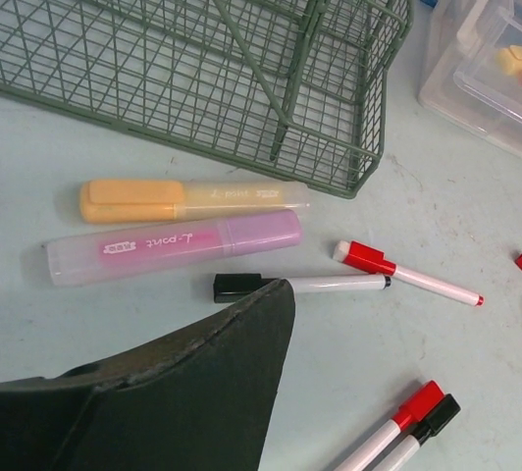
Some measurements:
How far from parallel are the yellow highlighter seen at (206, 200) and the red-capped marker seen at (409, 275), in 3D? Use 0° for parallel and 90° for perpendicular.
30 deg
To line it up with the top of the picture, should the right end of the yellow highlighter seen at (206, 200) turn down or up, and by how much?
turn it down by 2 deg
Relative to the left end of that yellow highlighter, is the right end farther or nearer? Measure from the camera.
farther
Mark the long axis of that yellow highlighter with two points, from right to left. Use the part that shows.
(309, 195) and (79, 205)
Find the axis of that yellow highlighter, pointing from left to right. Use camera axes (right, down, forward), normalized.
x=0.95, y=-0.09, z=0.29
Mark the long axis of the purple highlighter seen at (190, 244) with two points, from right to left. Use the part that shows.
(300, 225) and (49, 267)
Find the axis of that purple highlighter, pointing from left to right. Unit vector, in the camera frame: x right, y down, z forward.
x=0.96, y=-0.18, z=0.23
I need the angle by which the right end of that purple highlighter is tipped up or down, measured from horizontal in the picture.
up by 10 deg
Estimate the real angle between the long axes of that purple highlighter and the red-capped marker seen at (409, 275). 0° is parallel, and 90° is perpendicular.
33 deg
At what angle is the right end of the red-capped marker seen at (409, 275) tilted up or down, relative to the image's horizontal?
down by 21 deg
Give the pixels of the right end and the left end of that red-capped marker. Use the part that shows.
(482, 303) and (335, 247)
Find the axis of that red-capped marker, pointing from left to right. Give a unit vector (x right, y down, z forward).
x=0.93, y=0.36, z=0.05
